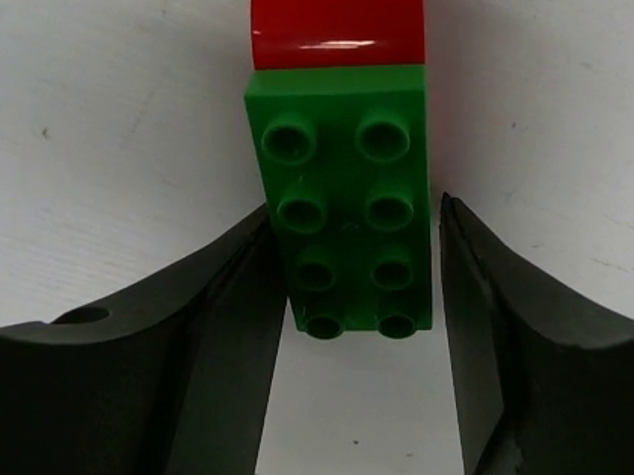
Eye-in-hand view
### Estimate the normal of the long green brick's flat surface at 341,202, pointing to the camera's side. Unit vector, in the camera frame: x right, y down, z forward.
[-0.11, 0.71, -0.69]

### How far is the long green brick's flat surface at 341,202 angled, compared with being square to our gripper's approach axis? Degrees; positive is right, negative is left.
-1

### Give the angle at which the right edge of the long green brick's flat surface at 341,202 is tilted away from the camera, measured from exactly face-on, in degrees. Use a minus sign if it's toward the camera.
-6

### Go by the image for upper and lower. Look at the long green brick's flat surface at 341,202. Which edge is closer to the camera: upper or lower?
Upper.

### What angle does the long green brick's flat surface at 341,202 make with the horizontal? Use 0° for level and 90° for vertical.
3 deg.

